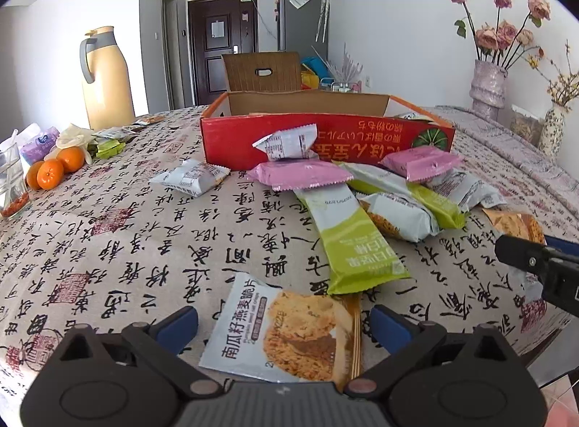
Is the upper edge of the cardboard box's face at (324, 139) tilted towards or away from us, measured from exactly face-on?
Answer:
towards us
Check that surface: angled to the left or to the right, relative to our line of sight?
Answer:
to the right
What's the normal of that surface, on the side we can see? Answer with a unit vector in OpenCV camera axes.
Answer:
[0.08, 0.60, -0.80]
